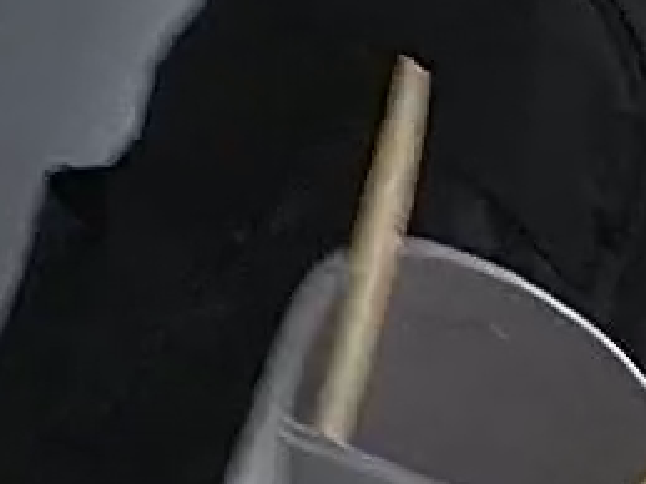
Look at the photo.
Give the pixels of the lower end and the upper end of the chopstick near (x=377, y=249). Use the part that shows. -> (x=327, y=438) and (x=417, y=60)
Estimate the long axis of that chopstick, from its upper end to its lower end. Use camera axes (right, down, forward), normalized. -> [-0.29, 0.95, -0.08]
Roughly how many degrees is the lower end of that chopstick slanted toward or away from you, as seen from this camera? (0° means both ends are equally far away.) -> toward by 5°
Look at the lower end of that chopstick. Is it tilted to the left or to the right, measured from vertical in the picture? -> left
